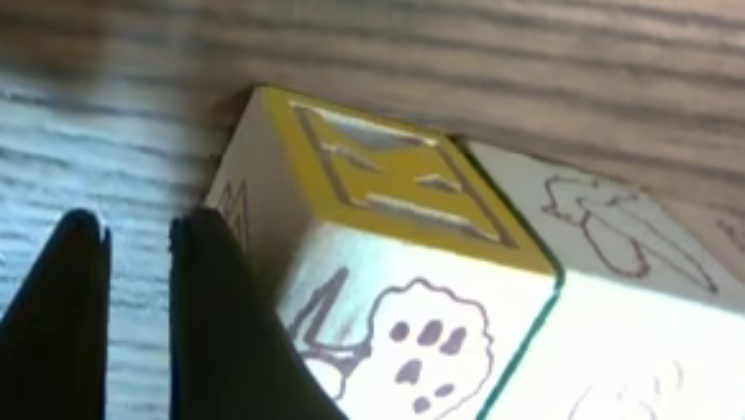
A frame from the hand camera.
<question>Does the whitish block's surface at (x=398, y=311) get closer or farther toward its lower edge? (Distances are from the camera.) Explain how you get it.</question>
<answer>Normal (right, down, forward): x=0.30, y=0.52, z=-0.80
Result: Farther.</answer>
